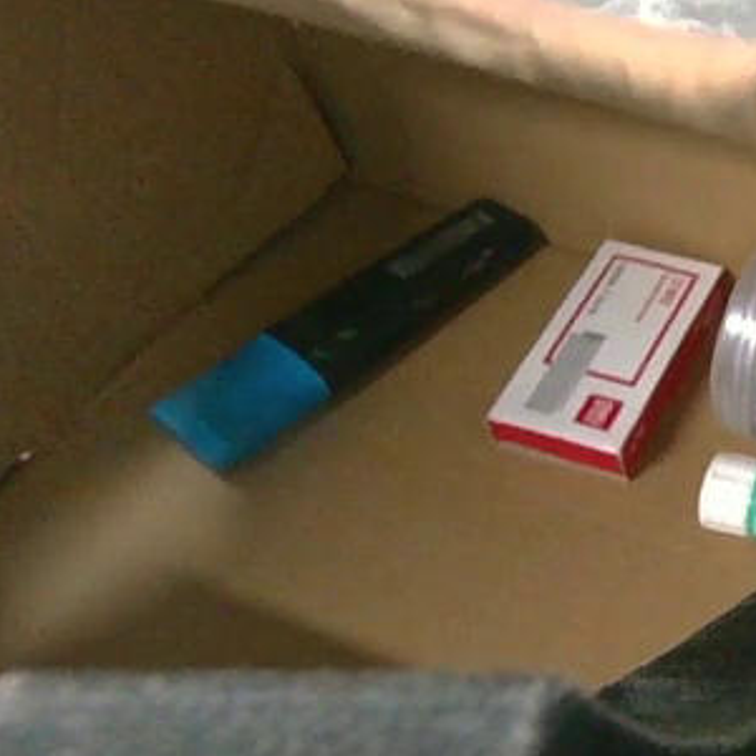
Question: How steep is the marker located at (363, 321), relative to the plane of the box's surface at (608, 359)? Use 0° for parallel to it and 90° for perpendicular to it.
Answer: 5°

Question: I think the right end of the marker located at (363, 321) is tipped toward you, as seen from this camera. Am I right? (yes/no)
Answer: No

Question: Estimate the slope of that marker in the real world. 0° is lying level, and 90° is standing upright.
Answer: 20°

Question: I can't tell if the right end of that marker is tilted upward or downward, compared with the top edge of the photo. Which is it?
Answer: Upward

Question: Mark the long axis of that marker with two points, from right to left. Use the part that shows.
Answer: (525, 211) and (181, 446)

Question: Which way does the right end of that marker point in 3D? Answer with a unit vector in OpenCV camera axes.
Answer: [0.75, -0.61, 0.24]

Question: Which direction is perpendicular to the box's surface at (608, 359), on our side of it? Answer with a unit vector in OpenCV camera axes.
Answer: [-0.35, -0.58, -0.74]

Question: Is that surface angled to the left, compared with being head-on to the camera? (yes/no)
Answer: Yes

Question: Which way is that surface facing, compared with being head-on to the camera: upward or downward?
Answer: Upward

